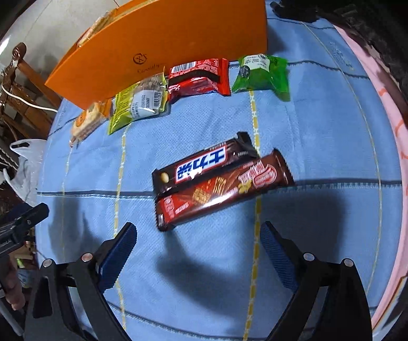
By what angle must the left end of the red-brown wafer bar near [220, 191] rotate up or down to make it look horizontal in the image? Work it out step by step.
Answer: Ends: left [154, 217]; right [286, 162]
Result: Turn it up by 23°.
